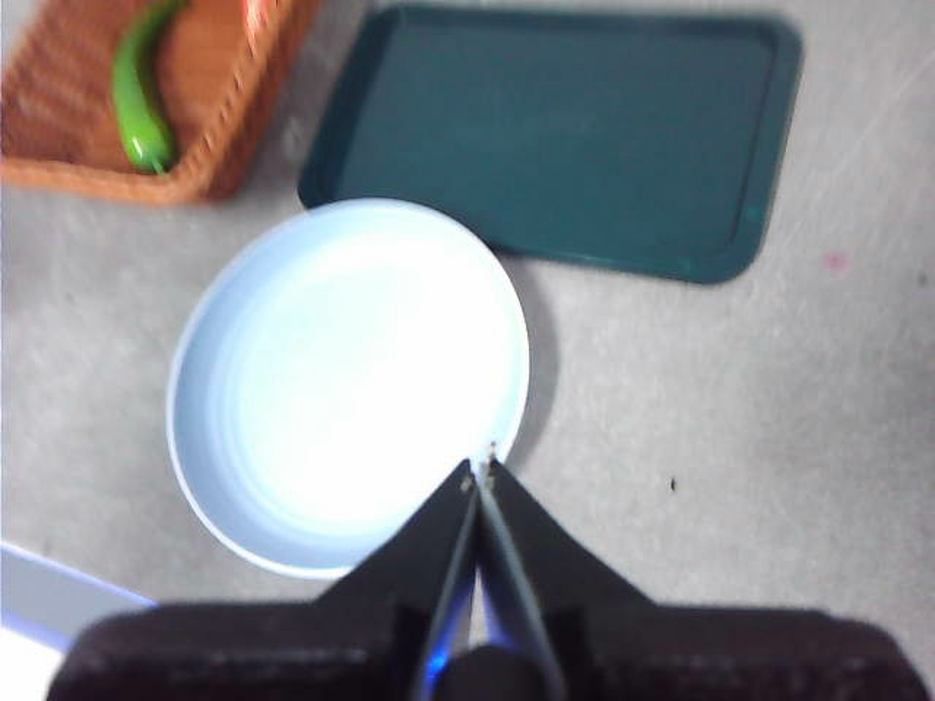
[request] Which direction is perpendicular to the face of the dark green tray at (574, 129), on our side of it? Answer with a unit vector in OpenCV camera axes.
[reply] [-0.27, -0.30, -0.91]
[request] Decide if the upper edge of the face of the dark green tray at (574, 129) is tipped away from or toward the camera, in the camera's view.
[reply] away from the camera
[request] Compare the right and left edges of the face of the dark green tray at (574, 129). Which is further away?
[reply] the left edge
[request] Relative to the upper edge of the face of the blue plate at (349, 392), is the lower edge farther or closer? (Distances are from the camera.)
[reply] closer
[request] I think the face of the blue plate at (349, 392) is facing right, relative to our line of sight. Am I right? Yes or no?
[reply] no
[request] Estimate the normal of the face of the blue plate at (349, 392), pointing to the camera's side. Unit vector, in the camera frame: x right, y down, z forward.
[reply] [-0.28, -0.29, -0.91]
